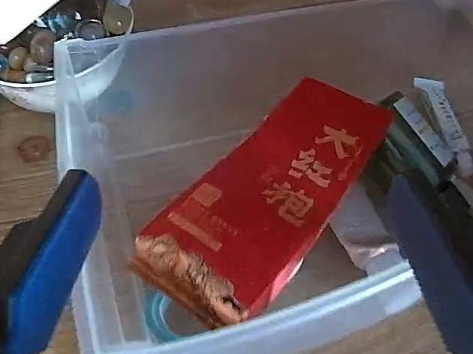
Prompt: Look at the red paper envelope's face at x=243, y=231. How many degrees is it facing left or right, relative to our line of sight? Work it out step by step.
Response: Normal (right, down, forward): x=0.11, y=-0.66, z=-0.74
Result: 8 degrees right

